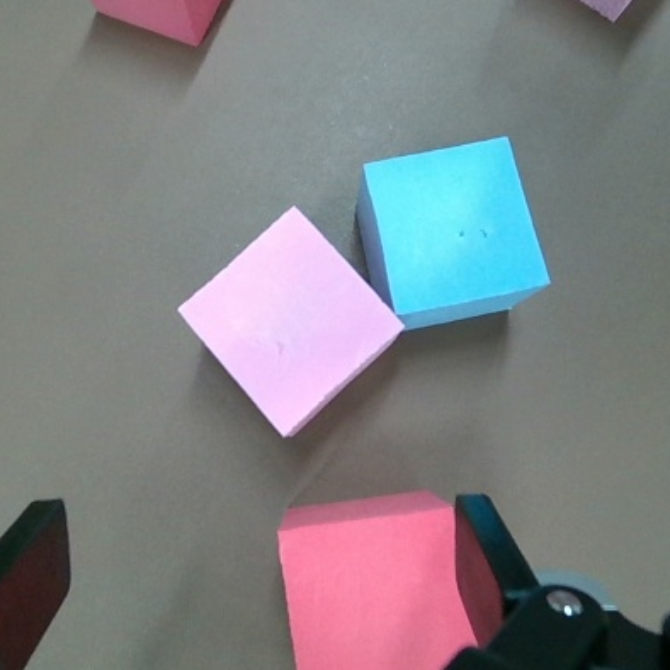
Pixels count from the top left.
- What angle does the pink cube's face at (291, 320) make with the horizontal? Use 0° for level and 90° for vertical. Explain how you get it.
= Normal (right, down, forward): (-0.01, -0.13, -0.99)
Up: (0.02, -0.12, -0.99)
Result: 1 degree
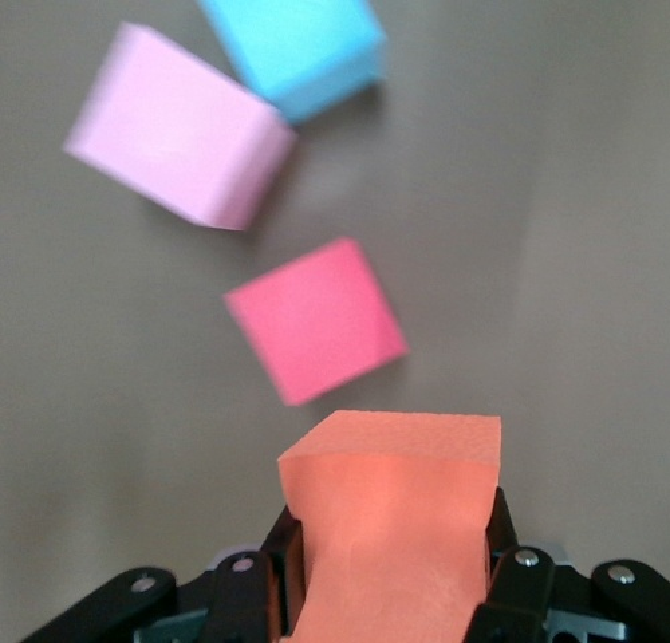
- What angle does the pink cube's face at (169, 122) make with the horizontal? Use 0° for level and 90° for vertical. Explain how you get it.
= Normal (right, down, forward): (-0.09, 0.16, -0.98)
Up: (-0.06, 0.15, -0.99)
Result: 1 degree
